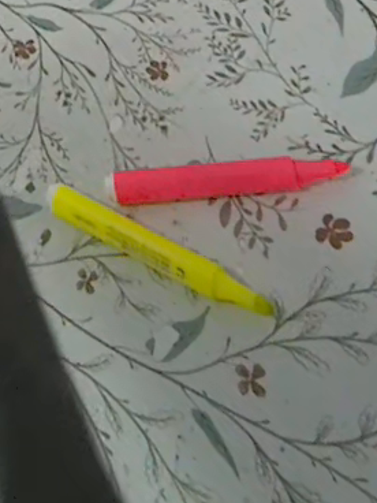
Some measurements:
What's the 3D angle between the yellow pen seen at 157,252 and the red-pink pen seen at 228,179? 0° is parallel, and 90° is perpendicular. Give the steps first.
Ends: left 50,195; right 274,315
Axis, right to left (right, down, forward): x=-0.88, y=-0.35, z=0.33
Other ends: right 350,169; left 113,189
Other axis, left to right: x=0.99, y=-0.13, z=-0.10
Result: 31 degrees
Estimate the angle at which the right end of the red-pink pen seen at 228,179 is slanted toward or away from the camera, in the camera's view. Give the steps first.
Ends: right 350,169; left 113,189
Axis, left to right (right, down, forward): x=0.99, y=-0.13, z=-0.10
Result: 3 degrees toward
